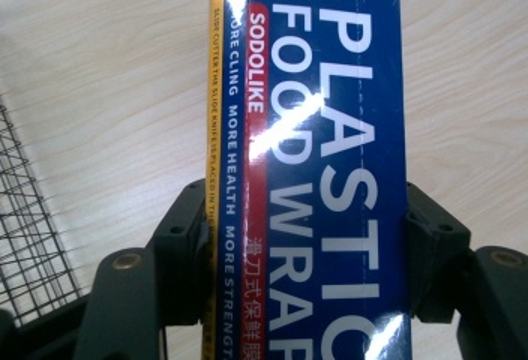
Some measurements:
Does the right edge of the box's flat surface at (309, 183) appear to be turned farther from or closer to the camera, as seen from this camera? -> farther
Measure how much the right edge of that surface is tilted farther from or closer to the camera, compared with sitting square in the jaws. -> 6 degrees farther
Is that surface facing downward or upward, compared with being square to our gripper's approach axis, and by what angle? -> 26 degrees up
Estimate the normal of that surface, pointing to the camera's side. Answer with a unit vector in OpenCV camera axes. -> [0.10, -0.15, -0.98]
